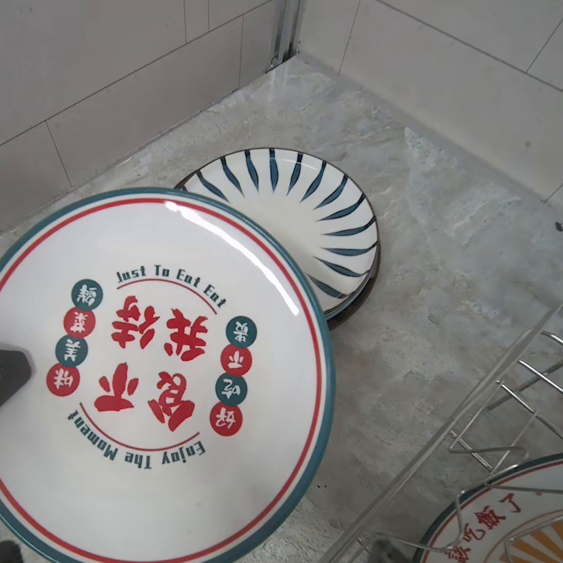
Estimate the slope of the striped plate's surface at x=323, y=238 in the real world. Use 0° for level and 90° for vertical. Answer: 4 deg
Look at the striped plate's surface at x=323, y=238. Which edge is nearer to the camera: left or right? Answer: the left edge
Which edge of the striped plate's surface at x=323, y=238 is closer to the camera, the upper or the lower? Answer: the lower edge
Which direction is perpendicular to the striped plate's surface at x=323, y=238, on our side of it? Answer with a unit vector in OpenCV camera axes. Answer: x=0.07, y=-0.56, z=-0.83
